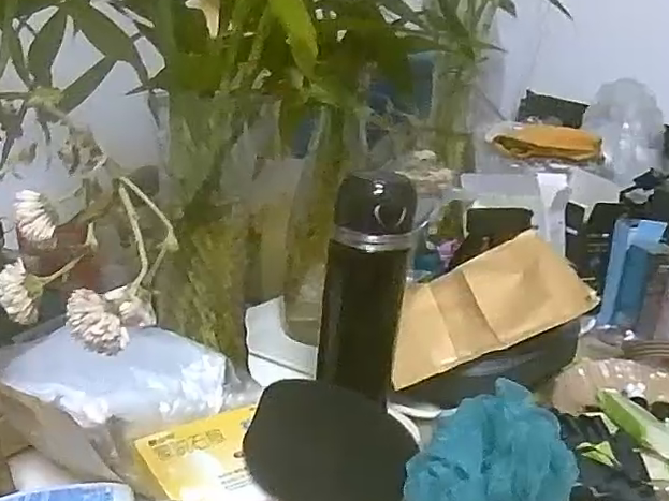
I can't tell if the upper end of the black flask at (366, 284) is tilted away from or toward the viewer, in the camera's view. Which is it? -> Toward the viewer
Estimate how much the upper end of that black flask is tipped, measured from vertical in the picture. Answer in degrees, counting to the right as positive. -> 9
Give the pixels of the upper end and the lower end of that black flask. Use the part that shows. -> (384, 172) and (349, 396)
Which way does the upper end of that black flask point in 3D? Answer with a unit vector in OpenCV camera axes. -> [0.12, -0.95, -0.30]
